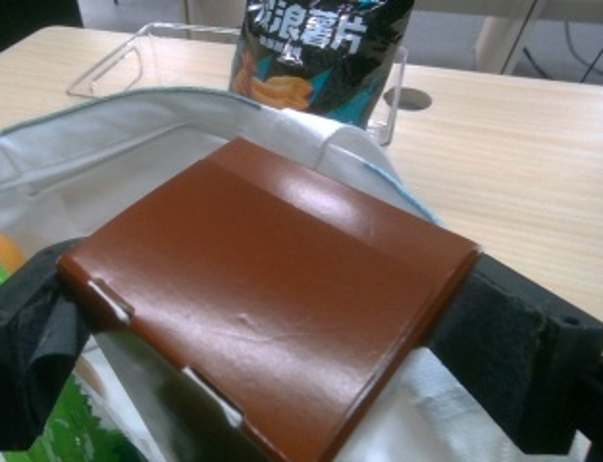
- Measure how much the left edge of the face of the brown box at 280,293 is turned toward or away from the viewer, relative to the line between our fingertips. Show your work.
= Normal (right, down, forward): (0.12, -0.68, -0.72)
Line between the fingertips: (0.98, 0.01, 0.21)
Result: 2 degrees away from the viewer.
